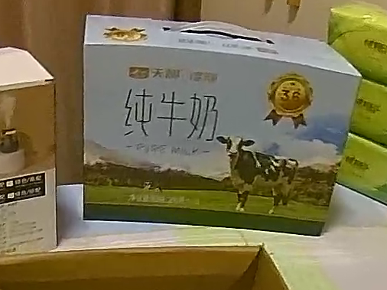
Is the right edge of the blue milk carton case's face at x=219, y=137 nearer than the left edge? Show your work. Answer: Normal (right, down, forward): x=0.13, y=0.39, z=-0.91
Result: no
